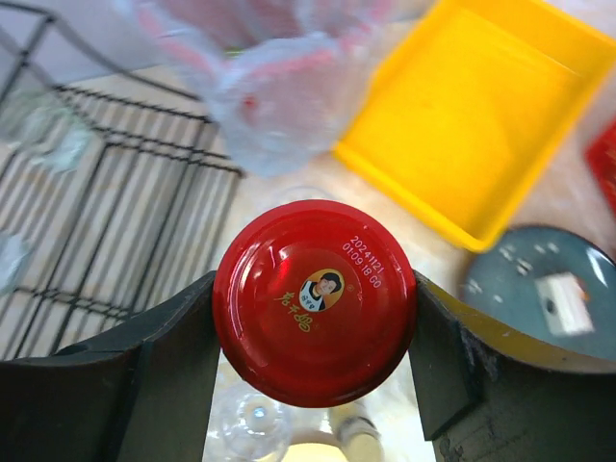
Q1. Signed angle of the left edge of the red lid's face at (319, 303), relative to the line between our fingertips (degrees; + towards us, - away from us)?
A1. 5

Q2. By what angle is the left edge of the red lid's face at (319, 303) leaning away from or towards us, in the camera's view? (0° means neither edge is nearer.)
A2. 5 deg towards

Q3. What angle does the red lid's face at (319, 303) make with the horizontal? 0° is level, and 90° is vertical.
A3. 12 deg

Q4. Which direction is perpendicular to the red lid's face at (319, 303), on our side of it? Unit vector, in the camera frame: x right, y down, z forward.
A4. [0.06, -0.10, -0.99]

